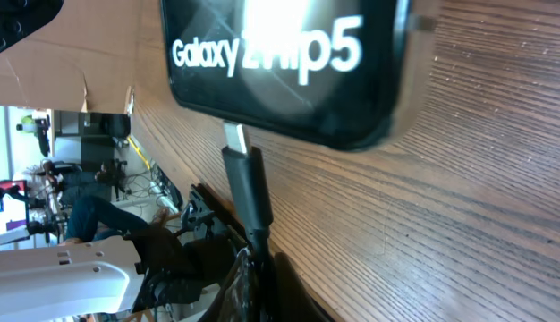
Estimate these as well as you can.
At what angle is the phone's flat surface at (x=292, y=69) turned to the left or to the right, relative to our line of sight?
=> Left by 43°.
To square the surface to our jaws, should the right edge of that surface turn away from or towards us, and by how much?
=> Turn it away from us by 46°.
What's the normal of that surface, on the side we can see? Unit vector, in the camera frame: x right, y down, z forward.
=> [-0.71, 0.24, -0.66]
